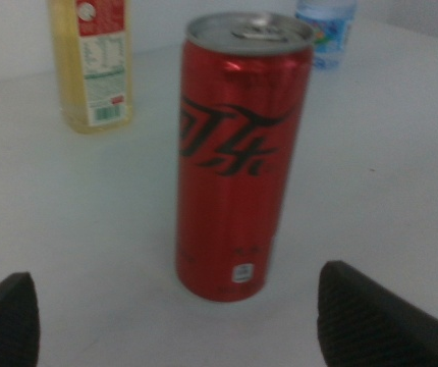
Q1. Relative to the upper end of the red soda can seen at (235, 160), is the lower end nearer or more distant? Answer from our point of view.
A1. more distant

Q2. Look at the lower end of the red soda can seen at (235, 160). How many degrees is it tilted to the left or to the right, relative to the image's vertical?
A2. 7° to the left

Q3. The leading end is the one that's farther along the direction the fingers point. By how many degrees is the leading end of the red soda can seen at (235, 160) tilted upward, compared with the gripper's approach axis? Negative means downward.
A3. -73

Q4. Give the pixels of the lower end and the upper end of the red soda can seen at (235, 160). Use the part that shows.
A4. (217, 301) and (253, 12)

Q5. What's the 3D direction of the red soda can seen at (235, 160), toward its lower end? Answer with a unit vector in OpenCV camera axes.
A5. [-0.08, 0.79, 0.61]

